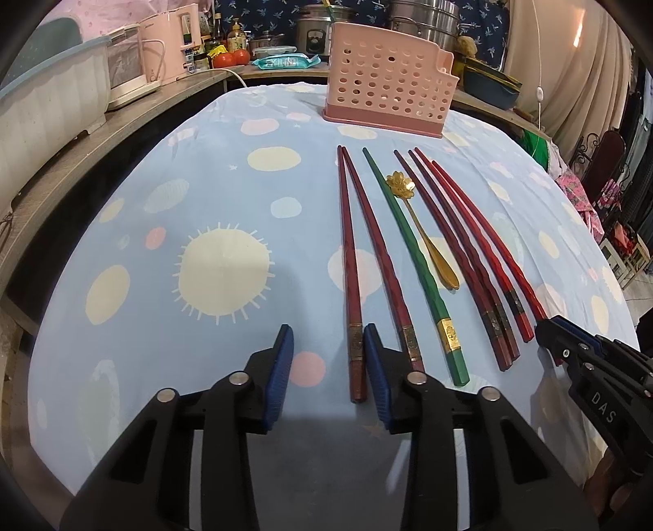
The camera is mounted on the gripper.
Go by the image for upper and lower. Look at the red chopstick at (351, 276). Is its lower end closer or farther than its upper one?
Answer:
Closer
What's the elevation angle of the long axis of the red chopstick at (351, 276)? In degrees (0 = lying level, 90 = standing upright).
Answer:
0°
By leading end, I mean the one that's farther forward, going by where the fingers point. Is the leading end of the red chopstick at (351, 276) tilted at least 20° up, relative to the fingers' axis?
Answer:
Yes
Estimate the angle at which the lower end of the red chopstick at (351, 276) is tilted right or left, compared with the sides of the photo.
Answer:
4° right
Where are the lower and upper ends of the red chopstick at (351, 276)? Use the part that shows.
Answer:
(358, 402) and (339, 149)
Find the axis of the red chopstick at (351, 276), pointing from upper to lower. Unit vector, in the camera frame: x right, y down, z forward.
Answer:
(0.01, 0.80, -0.60)
